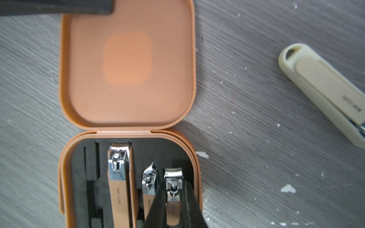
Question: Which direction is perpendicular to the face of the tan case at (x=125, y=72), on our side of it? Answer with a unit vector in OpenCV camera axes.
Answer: (-0.03, 0.05, -1.00)

